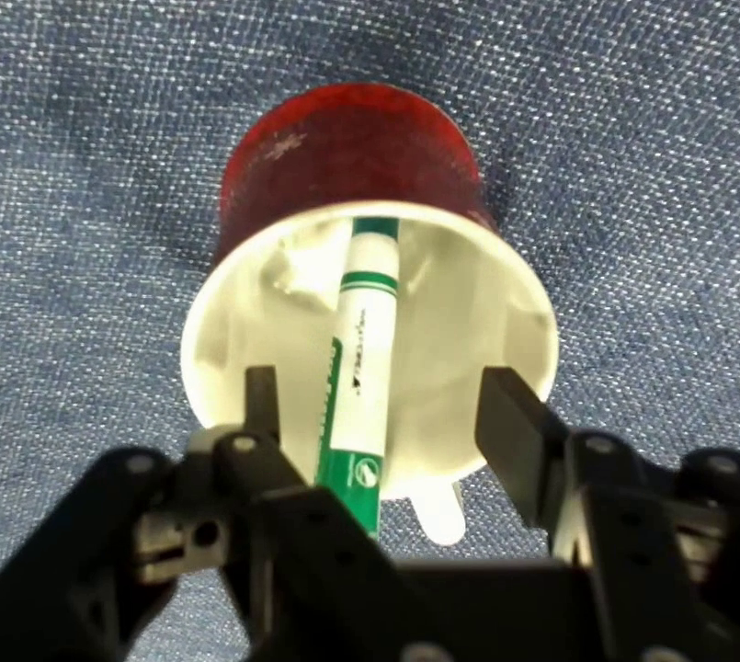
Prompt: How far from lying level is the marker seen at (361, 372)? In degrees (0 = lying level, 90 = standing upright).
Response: 53 degrees.

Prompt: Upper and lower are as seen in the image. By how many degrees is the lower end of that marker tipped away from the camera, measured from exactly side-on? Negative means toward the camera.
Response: -16

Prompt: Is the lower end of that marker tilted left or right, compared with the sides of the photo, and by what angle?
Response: 6 degrees left.

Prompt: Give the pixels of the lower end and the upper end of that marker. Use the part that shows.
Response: (343, 530) and (378, 217)

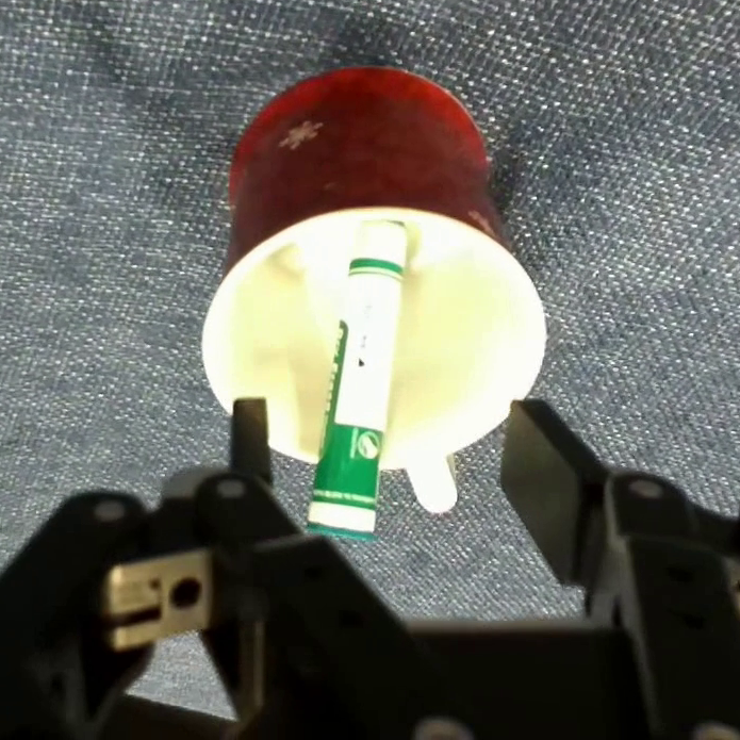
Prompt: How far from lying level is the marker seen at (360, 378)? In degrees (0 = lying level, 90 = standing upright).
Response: 41 degrees.

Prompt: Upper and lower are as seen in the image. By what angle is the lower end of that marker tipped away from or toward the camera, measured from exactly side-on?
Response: 0 degrees.

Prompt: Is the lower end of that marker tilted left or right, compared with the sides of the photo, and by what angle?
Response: 10 degrees left.

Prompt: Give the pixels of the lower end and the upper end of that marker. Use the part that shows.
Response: (333, 535) and (387, 221)

